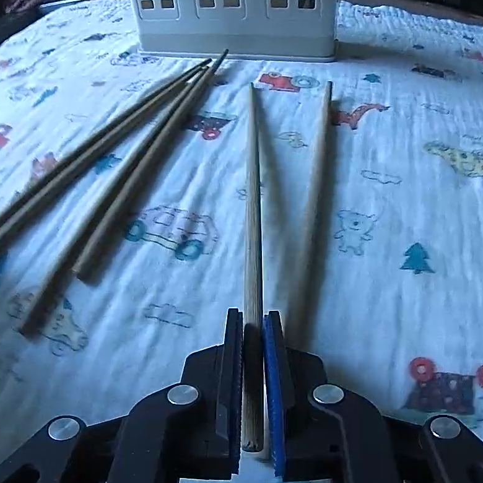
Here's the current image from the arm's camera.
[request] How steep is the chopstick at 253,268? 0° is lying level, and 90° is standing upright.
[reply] 5 degrees.
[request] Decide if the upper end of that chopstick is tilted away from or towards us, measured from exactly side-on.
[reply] Away.
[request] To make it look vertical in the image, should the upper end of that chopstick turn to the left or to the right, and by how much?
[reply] 0 degrees.
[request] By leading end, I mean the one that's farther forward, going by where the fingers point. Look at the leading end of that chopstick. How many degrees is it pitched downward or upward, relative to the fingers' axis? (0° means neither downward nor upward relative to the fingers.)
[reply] Up by 29 degrees.
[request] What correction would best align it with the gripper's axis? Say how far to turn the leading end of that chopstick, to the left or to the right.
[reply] 0 degrees.
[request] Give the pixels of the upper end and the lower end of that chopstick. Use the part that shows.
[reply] 251,84 and 255,451
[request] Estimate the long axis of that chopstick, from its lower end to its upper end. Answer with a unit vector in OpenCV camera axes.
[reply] (0.02, -0.72, 0.70)
